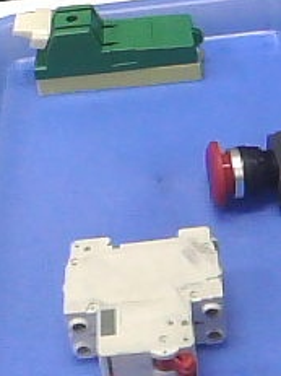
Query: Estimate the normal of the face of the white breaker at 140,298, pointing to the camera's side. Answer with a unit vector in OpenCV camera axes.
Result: (-0.08, -0.68, -0.73)
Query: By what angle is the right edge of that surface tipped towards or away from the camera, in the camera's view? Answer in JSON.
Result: {"direction": "towards", "degrees": 6}
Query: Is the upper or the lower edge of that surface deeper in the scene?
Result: upper
